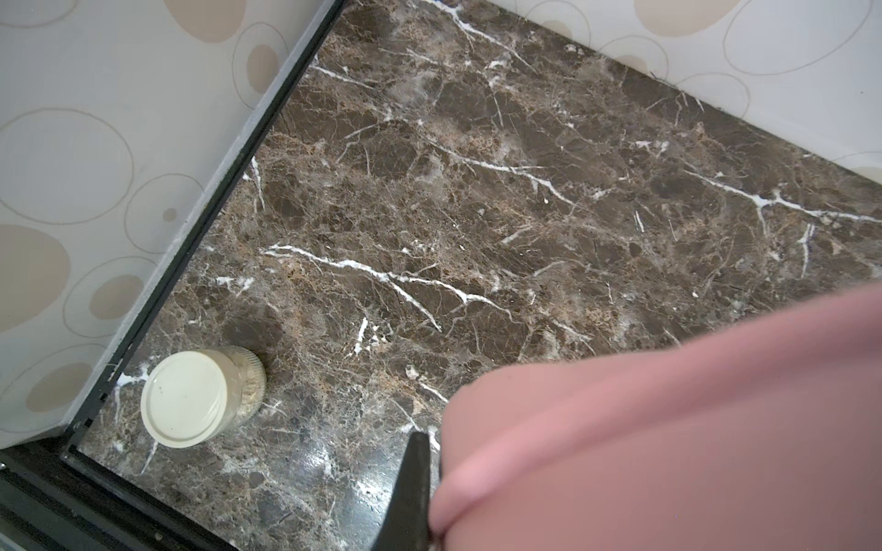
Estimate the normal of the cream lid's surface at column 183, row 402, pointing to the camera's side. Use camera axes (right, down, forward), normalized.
x=0.00, y=-0.12, z=-0.99
